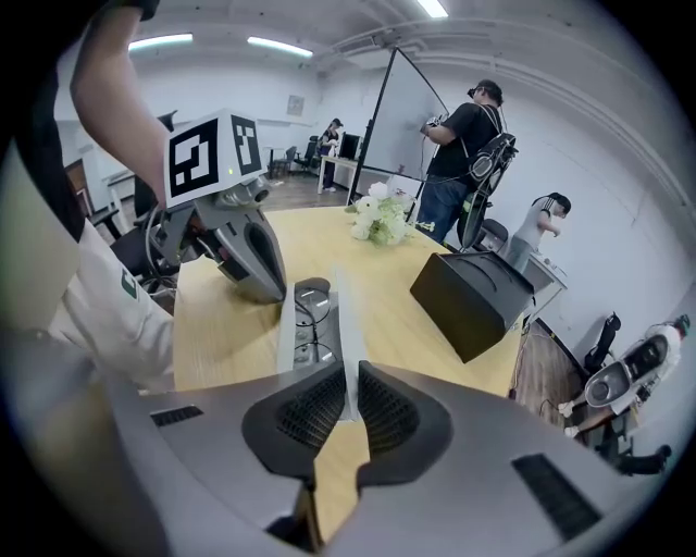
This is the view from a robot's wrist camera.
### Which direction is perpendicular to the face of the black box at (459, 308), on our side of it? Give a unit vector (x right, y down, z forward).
(-0.89, 0.11, -0.44)

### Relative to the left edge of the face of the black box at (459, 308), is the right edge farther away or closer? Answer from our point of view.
Closer.

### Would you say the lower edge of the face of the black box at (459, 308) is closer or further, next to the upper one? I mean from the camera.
Further.

